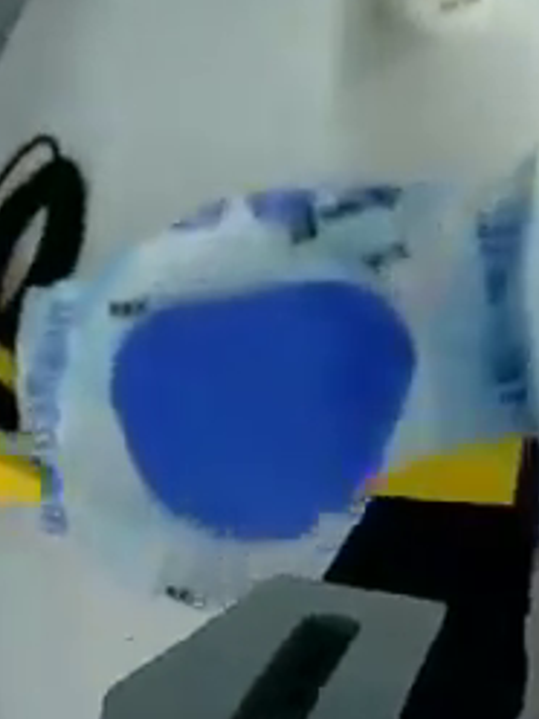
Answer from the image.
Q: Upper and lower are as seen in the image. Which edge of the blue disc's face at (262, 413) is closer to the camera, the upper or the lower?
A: lower
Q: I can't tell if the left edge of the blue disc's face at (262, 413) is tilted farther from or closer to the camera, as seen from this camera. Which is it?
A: farther
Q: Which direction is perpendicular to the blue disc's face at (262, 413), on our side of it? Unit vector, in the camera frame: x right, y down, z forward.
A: (-0.57, -0.23, -0.79)
